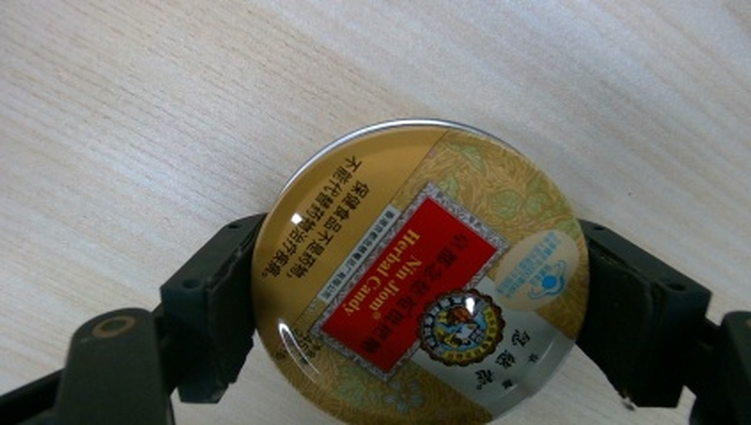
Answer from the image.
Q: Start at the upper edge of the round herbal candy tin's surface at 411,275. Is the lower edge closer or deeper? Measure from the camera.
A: Deeper.
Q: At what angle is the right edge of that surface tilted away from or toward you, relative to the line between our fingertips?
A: Toward me by 1 deg.
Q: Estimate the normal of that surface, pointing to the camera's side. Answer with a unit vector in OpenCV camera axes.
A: (0.00, 0.21, -0.98)
